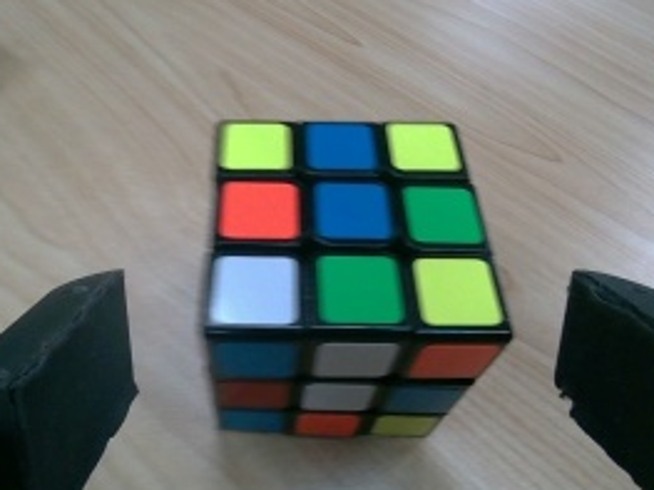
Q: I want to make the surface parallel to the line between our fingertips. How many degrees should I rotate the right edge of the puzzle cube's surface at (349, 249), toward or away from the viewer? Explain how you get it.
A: Normal (right, down, forward): [0.08, -0.56, -0.82]
Line between the fingertips: [1.00, 0.01, 0.06]
Result: turn it toward the viewer by 2 degrees
